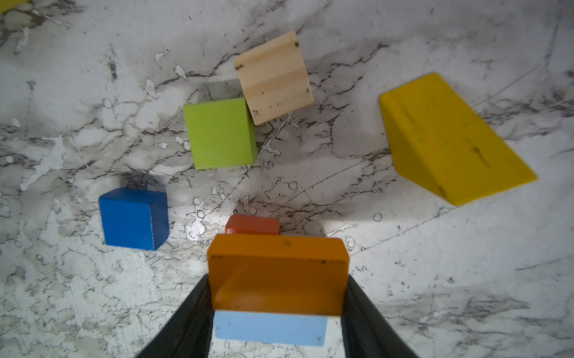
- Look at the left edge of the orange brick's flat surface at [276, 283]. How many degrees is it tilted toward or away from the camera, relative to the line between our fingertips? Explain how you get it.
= Normal (right, down, forward): (0.00, 0.27, -0.96)
Line between the fingertips: (1.00, 0.00, 0.05)
Result: 3 degrees away from the camera
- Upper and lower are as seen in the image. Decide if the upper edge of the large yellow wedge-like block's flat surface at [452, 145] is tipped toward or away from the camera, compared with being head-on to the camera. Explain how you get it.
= Normal (right, down, forward): (-0.28, -0.41, -0.87)
Result: away from the camera
